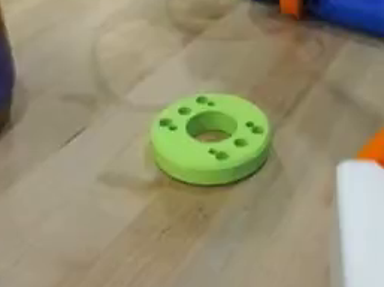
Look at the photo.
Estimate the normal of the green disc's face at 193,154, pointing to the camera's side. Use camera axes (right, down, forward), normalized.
(-0.06, -0.75, -0.66)
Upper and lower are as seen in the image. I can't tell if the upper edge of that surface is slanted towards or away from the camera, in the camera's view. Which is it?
Away.
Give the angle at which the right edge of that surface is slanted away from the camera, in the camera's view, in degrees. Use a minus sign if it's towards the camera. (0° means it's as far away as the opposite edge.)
-5
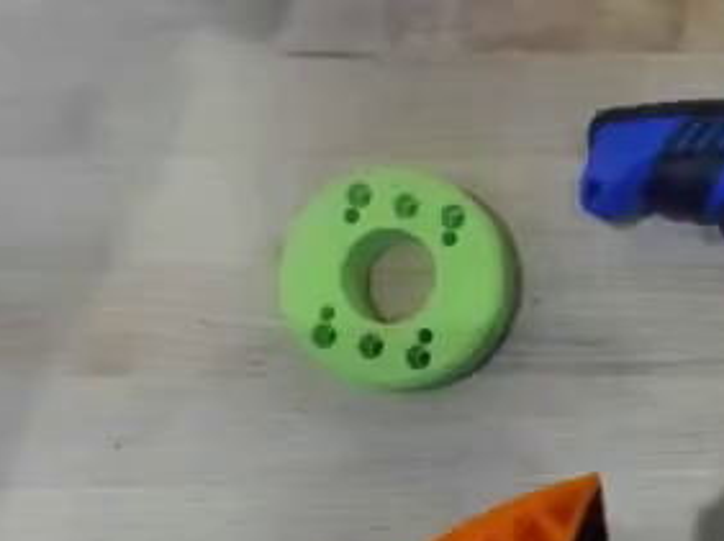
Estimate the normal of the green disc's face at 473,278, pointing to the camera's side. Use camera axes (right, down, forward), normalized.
(-0.44, -0.20, -0.88)
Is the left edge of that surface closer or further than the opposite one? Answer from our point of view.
Further.
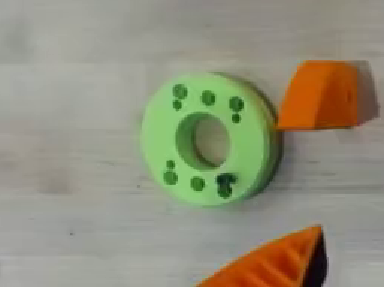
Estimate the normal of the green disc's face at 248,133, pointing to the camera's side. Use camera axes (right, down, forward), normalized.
(-0.52, 0.07, -0.85)
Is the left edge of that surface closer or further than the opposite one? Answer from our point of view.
Further.
